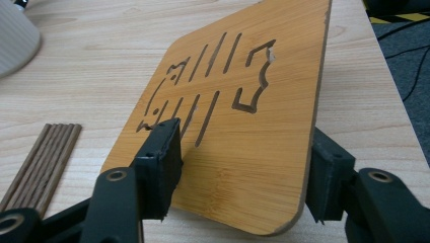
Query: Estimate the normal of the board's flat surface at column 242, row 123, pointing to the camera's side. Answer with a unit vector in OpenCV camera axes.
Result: x=-0.55, y=-0.48, z=-0.68
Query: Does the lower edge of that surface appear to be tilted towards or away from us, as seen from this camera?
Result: Towards.
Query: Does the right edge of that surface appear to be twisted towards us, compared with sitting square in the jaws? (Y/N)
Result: Y
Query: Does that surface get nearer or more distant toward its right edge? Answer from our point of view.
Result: Nearer.
